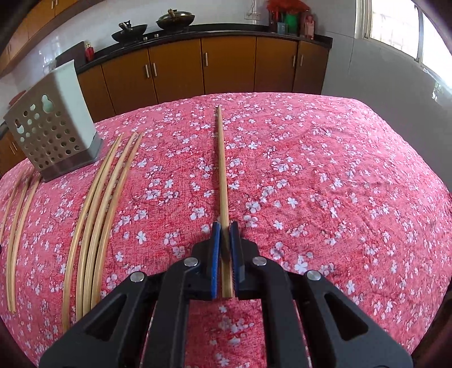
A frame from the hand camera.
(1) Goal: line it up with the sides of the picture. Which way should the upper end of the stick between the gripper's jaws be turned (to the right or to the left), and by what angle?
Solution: Turn it right by 3°
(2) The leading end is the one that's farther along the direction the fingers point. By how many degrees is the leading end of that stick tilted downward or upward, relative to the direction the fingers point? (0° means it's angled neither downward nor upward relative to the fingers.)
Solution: Up by 33°
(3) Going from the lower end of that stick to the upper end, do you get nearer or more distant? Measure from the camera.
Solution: More distant
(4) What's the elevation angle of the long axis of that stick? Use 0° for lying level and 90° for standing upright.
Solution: 2°
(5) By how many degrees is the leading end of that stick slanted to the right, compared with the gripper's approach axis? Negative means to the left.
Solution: -3
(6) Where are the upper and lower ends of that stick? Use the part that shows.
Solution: column 219, row 105 and column 228, row 298
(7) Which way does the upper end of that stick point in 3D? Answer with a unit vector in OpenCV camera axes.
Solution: [-0.04, -0.74, 0.67]
